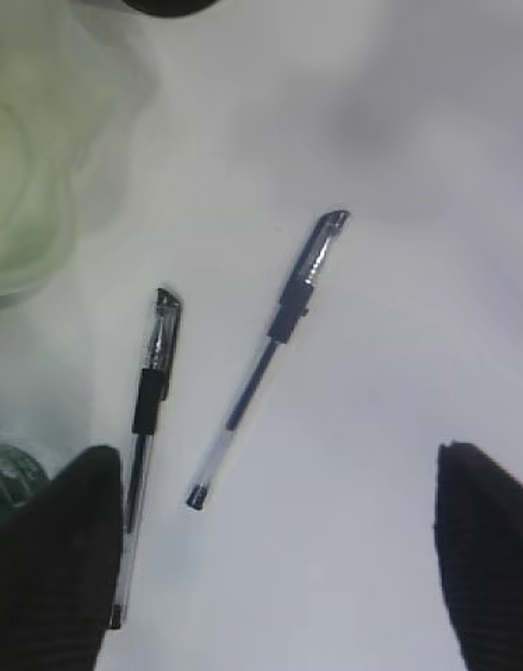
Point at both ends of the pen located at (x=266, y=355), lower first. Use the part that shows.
(x=190, y=507) and (x=339, y=208)
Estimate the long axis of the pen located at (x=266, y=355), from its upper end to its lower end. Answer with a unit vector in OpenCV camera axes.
[-0.45, 0.89, -0.03]
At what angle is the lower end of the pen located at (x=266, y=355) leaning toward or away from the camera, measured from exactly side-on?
1° toward
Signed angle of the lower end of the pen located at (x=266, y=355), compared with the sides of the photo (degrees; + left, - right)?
26
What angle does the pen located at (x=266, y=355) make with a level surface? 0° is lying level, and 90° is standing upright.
2°
